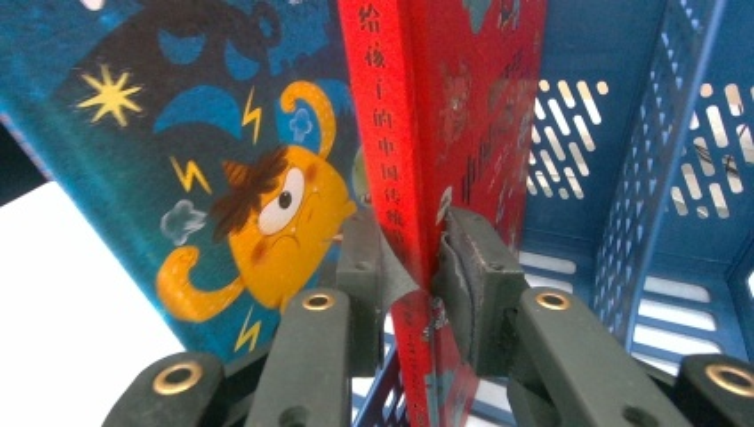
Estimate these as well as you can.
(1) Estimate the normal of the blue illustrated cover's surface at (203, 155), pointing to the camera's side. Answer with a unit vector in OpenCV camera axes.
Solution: x=0.84, y=0.16, z=-0.53
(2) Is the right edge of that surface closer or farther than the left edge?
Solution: Farther.
